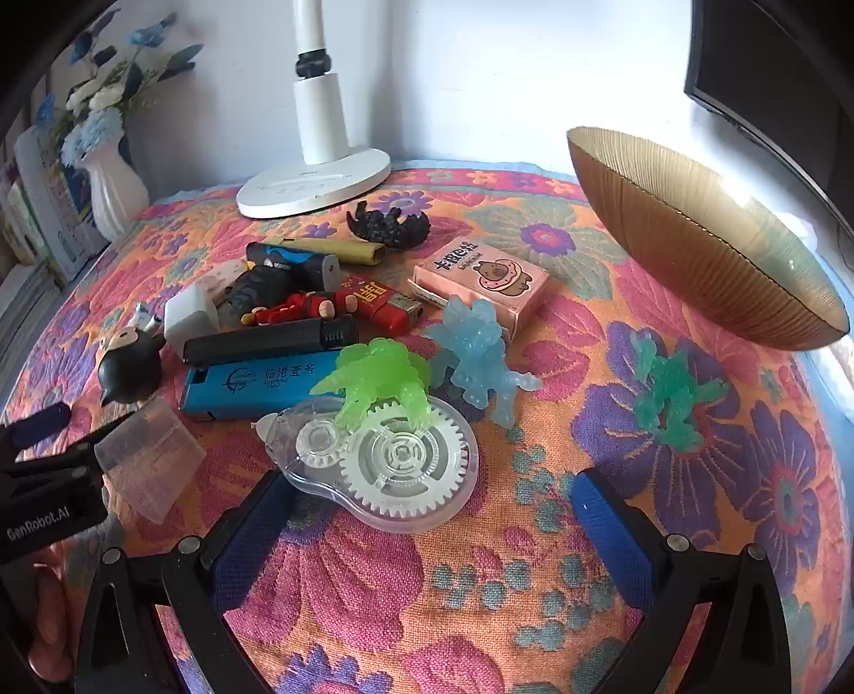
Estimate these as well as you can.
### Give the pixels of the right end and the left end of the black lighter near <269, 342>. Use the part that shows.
<356, 330> and <184, 357>

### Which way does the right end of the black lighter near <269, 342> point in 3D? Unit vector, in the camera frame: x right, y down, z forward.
[0.99, -0.10, 0.07]

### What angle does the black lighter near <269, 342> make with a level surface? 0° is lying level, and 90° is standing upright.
1 degree

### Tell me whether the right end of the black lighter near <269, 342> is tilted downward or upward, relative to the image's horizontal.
Upward

